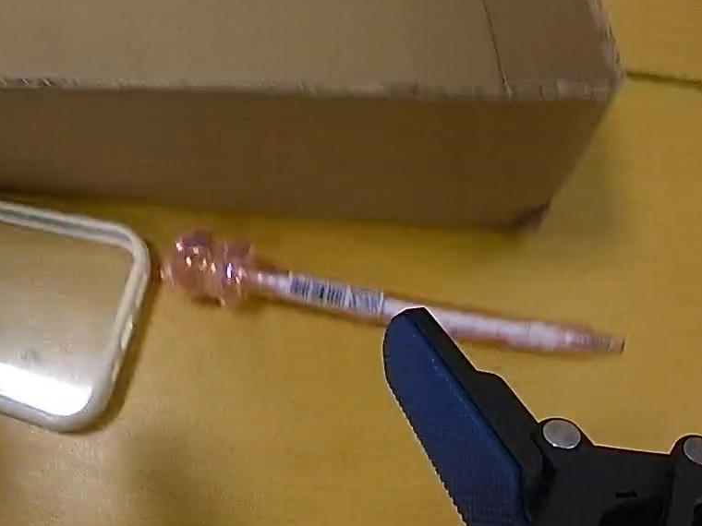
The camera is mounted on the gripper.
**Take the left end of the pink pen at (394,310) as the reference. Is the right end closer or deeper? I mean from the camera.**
Deeper

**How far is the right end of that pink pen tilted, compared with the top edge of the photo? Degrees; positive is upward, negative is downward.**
-11

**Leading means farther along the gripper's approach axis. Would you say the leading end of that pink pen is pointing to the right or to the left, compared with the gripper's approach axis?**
Left

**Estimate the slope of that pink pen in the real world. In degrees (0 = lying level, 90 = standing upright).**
3°

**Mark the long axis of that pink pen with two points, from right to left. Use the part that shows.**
(622,348) and (164,257)

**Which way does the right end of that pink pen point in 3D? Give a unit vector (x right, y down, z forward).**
(0.97, 0.22, 0.08)

